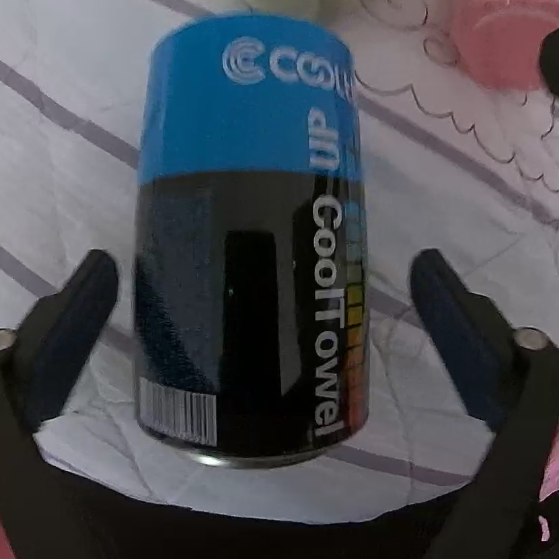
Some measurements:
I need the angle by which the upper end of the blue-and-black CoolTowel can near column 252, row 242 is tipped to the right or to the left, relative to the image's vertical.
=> 0 degrees
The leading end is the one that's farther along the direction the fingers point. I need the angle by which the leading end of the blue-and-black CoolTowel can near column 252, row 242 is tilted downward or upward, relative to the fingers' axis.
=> 56 degrees up
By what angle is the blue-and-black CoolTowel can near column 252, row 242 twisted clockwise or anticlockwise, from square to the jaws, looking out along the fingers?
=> 1 degree anticlockwise
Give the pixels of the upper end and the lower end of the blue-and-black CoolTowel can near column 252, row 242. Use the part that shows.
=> column 252, row 15 and column 254, row 465
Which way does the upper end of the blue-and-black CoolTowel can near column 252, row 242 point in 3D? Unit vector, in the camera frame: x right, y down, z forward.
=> x=-0.01, y=-1.00, z=-0.01
